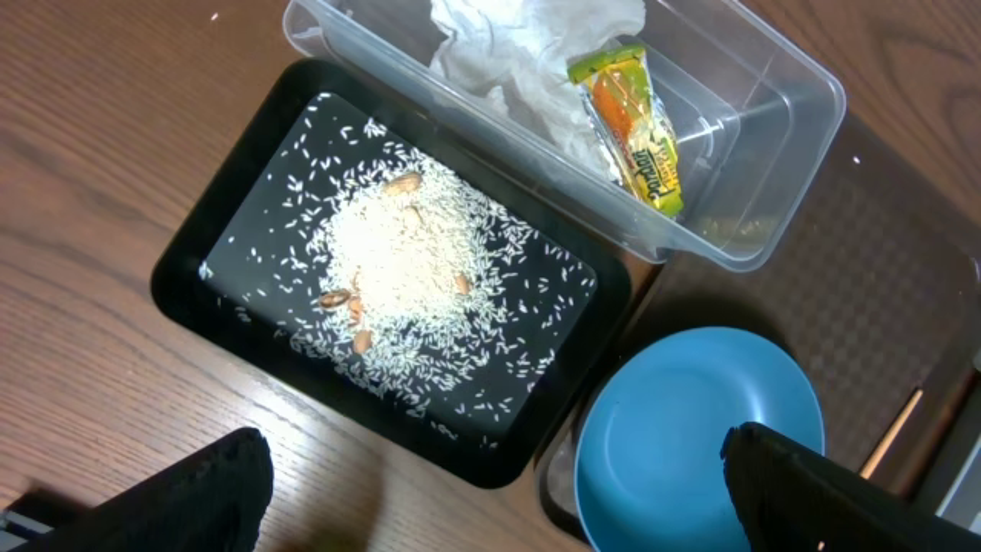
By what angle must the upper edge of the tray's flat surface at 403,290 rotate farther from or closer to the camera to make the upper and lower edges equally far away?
turn it 6° farther from the camera
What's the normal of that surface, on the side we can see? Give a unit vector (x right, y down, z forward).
[0.17, 0.07, -0.98]
